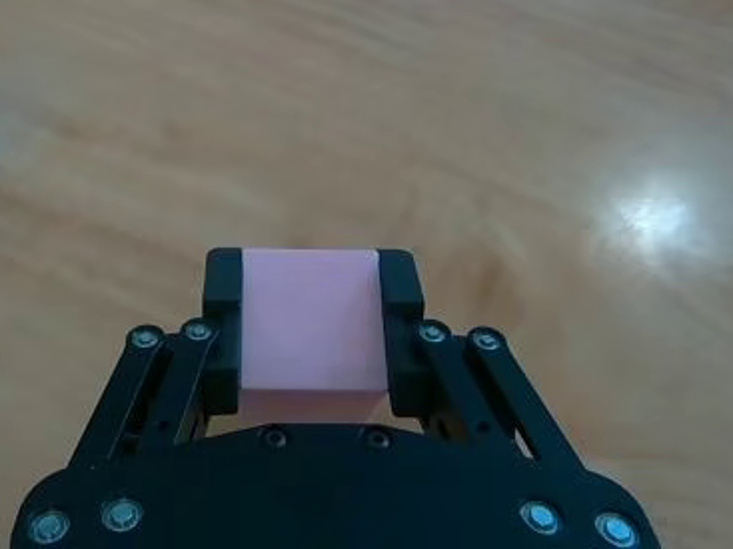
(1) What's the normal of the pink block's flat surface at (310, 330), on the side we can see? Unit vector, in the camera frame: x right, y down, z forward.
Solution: x=0.10, y=-0.54, z=-0.84
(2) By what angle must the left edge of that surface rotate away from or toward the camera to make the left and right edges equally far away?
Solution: turn it away from the camera by 3 deg
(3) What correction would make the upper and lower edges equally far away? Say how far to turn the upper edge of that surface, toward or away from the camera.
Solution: turn it toward the camera by 29 deg
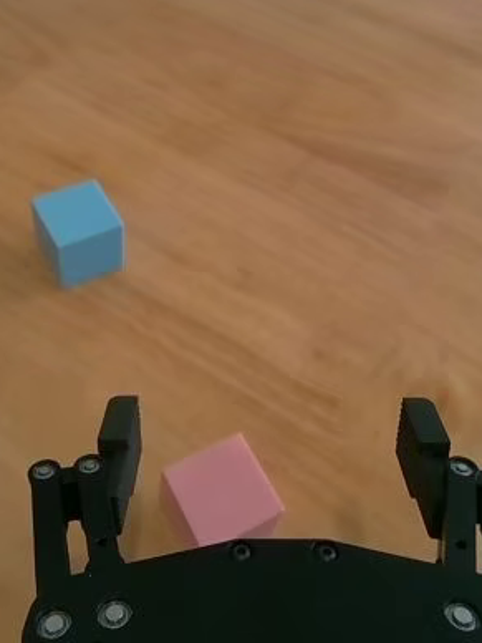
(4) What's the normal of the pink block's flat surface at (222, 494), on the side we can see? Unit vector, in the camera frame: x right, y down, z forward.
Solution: x=0.15, y=-0.56, z=-0.82
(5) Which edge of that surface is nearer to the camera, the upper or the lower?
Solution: the lower edge
